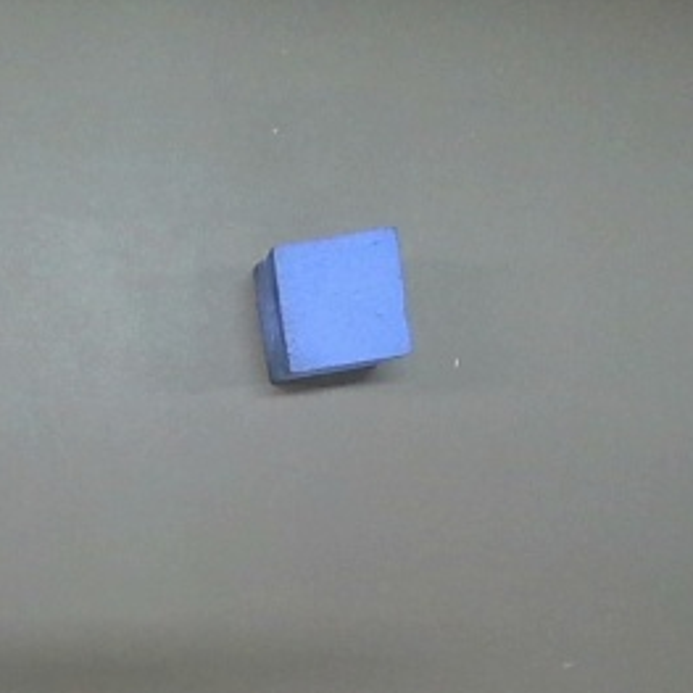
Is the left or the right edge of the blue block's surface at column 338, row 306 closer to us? Left.
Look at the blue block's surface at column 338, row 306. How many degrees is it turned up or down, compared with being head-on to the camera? 0°.
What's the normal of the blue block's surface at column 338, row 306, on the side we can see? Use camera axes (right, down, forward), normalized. [0.19, 0.04, -0.98]
